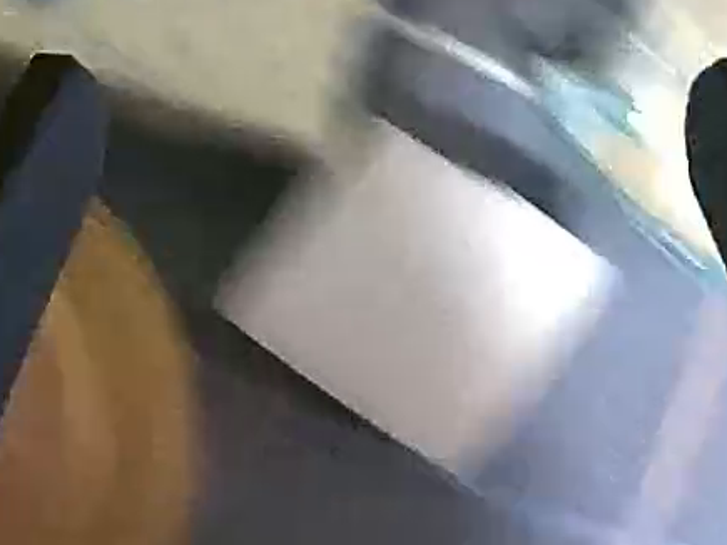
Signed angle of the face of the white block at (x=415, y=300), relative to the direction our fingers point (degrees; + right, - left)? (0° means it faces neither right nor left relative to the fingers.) 3
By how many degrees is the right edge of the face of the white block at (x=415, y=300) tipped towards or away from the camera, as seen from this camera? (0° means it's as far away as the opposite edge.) 4 deg away.
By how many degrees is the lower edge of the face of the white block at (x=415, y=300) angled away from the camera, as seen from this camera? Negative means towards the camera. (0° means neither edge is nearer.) -1
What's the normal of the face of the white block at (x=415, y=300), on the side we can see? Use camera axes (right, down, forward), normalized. x=0.02, y=-0.05, z=-1.00
